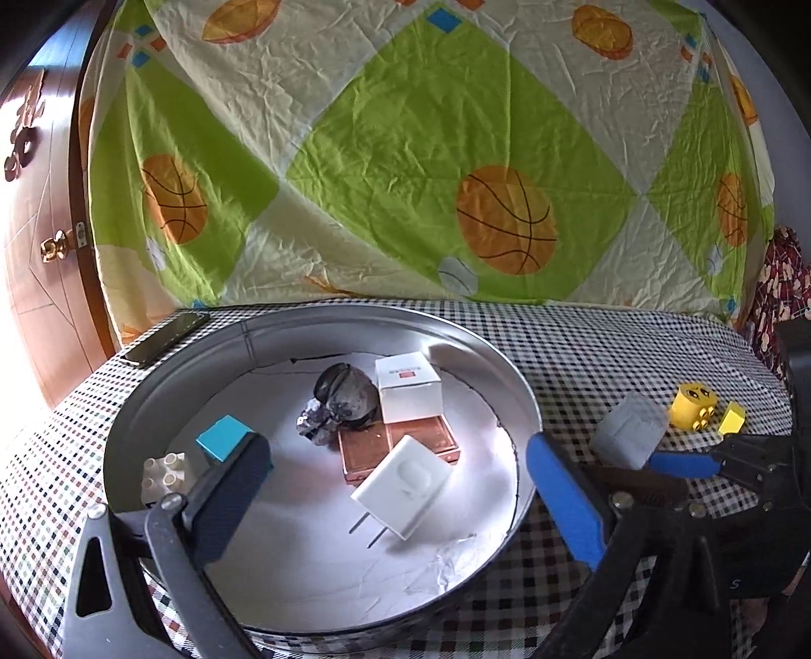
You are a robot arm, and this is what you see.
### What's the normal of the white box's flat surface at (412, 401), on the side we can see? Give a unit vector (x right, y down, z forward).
[0.12, 0.18, -0.98]

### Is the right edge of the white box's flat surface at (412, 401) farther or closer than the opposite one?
farther

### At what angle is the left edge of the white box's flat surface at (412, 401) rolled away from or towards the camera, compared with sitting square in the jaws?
towards by 5 deg

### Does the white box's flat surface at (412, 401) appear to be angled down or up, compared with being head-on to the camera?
down

